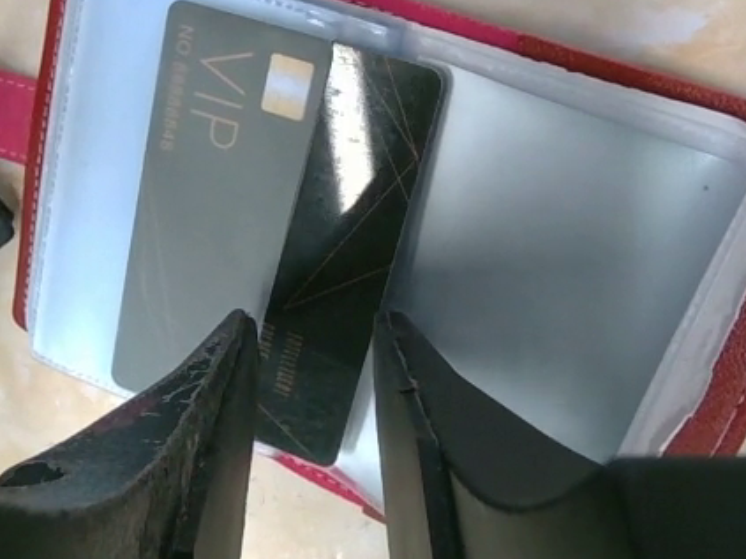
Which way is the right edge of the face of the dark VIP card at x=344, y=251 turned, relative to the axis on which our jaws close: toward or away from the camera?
toward the camera

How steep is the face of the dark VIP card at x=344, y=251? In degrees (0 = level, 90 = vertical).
4°

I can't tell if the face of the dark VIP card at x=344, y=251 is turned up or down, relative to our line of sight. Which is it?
down

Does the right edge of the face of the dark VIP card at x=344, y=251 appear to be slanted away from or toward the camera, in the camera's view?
toward the camera

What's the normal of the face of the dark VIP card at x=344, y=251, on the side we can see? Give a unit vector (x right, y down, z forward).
x=-0.29, y=0.28, z=-0.91

